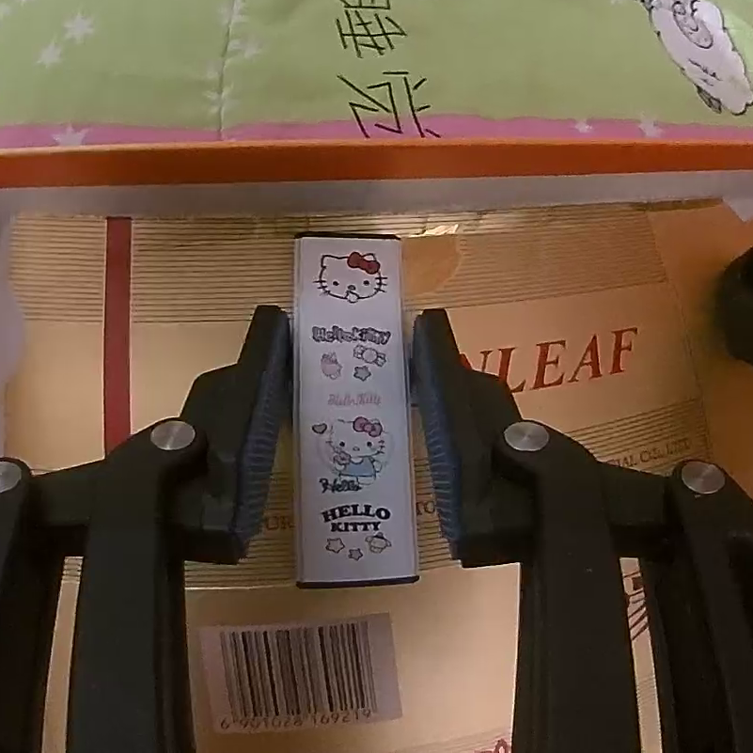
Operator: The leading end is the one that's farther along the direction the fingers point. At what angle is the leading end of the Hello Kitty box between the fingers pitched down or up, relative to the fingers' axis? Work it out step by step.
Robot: Ends: upper column 344, row 233; lower column 364, row 586
Axis, lower to upper (right, down, forward): (-0.07, -0.98, 0.18)
Fingers: (-0.04, -0.58, 0.81)
Result: 44 deg up.
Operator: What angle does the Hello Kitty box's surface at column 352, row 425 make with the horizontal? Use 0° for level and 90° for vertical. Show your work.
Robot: Normal (right, down, forward): (0.16, -0.19, -0.97)
Up: (0.16, -0.17, -0.97)
Result: 1 deg.
